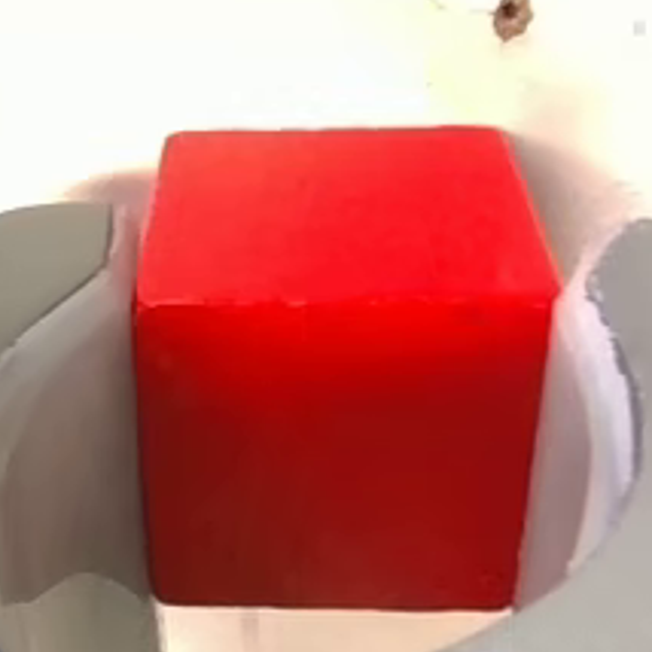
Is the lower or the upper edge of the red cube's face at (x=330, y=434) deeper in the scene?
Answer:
The lower edge.
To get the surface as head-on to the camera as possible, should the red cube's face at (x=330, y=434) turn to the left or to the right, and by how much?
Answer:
Turn it 4° to the left.
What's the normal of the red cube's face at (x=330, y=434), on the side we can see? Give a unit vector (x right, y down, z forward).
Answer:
[0.05, 0.50, -0.86]
